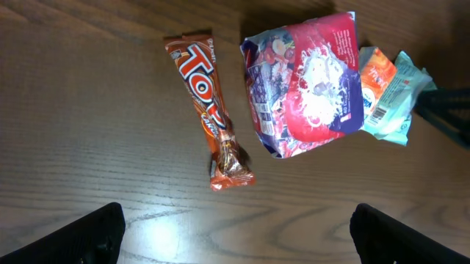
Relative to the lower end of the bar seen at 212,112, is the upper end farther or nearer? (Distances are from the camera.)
nearer
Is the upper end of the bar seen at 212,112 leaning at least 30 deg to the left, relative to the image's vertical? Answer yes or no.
no
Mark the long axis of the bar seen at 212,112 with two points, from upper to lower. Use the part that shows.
186,31 and 237,188
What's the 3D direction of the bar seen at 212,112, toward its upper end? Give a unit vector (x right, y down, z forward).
(-0.29, -0.92, -0.25)
